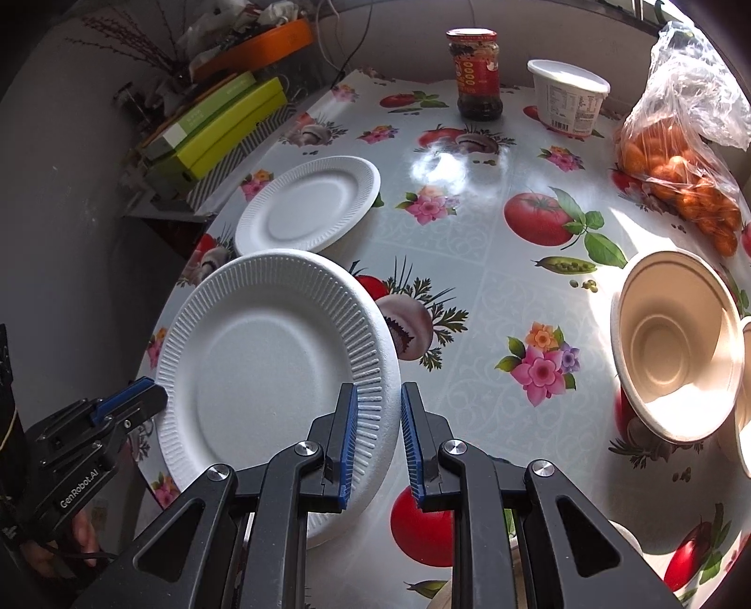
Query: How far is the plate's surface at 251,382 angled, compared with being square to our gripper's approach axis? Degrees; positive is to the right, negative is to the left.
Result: -16
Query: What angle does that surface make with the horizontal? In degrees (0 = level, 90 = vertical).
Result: 9 deg.
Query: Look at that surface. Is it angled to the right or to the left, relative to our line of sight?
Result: Left.
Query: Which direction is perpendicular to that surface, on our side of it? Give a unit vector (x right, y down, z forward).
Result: (-0.23, -0.33, -0.92)
